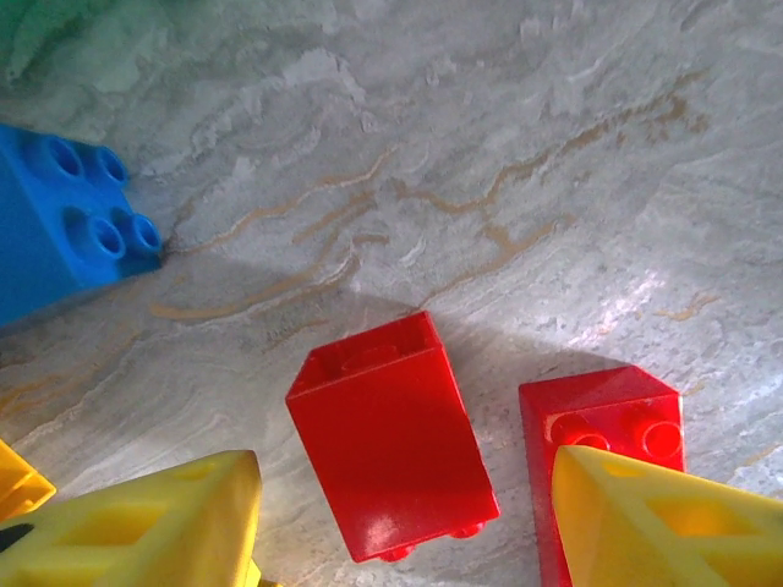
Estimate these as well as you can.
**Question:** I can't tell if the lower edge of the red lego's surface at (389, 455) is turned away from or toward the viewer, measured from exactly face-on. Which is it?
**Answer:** away

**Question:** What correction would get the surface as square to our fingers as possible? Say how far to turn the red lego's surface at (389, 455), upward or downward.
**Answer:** turn it 14° down

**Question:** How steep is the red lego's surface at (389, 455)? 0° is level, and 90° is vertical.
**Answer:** 2°

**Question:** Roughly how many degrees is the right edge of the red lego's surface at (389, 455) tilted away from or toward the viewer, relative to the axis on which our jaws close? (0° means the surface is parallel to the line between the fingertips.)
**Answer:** 2° away

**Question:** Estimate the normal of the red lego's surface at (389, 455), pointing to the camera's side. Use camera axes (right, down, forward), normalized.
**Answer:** [0.00, 0.20, -0.98]

